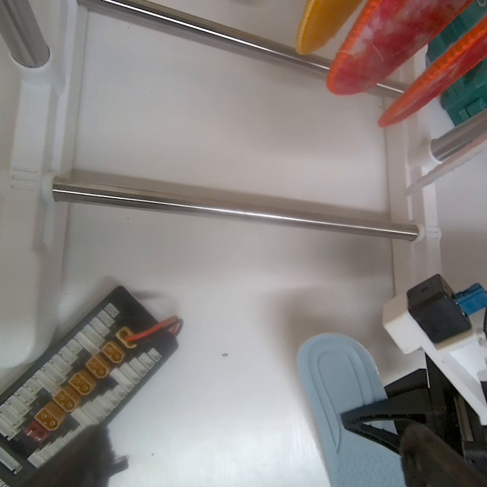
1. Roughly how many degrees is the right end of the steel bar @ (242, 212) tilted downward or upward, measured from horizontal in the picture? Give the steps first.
Ends: right (418, 234); left (52, 188)
Result: 7° downward.
